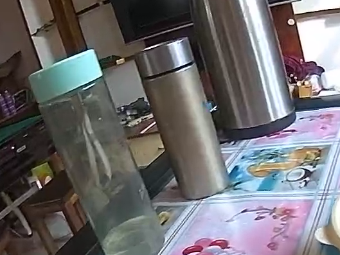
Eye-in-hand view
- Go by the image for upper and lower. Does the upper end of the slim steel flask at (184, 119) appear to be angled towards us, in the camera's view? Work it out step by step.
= Ends: upper (162, 42); lower (207, 197)
Axis, lower to upper (right, down, forward): x=-0.29, y=-0.93, z=-0.23
Result: Yes
